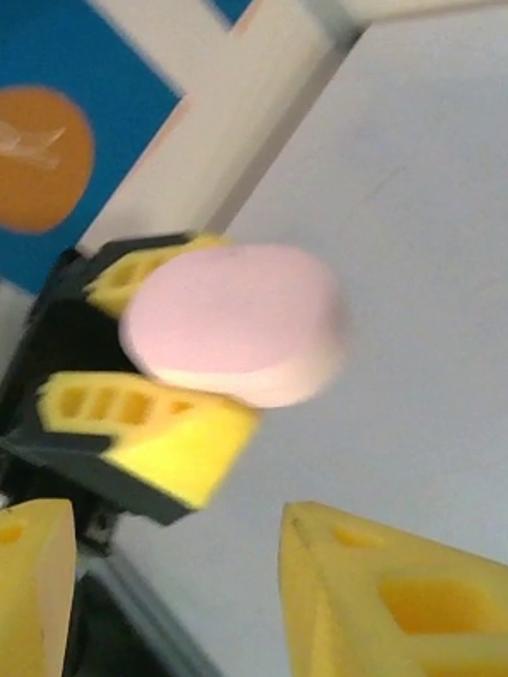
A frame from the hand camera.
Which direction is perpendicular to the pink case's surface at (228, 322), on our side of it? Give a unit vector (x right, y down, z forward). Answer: (-0.33, -0.42, -0.85)
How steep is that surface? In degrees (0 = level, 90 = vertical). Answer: 20 degrees.
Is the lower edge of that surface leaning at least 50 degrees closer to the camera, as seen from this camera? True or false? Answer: False.
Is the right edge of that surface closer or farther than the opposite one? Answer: Closer.
